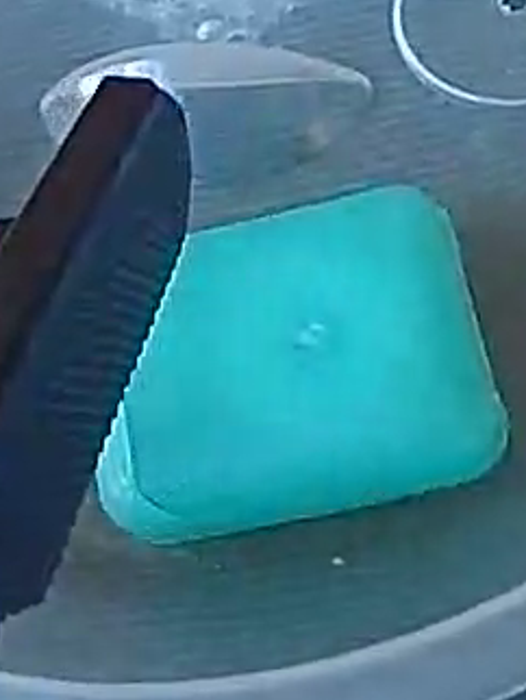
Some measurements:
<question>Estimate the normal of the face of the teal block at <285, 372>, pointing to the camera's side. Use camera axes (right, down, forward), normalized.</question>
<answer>(-0.20, -0.39, -0.90)</answer>
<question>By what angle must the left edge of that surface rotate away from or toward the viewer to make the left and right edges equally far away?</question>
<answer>Turn it toward the viewer by 12 deg.</answer>
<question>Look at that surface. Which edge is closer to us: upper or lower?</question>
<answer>Lower.</answer>
